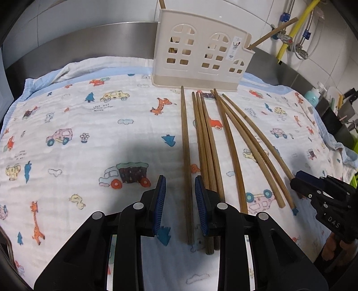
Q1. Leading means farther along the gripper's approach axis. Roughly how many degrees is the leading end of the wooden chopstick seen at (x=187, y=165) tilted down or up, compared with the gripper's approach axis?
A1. 39 degrees up

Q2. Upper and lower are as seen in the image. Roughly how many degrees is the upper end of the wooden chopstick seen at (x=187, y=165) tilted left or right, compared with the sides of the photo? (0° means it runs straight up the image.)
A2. 3 degrees left

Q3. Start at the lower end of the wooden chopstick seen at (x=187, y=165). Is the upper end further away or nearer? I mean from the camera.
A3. Further away

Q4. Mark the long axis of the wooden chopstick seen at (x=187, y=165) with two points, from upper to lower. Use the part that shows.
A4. (x=181, y=86) and (x=191, y=245)

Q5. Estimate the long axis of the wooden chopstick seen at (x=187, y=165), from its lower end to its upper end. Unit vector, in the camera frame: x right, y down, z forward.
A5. x=-0.02, y=-0.82, z=0.58

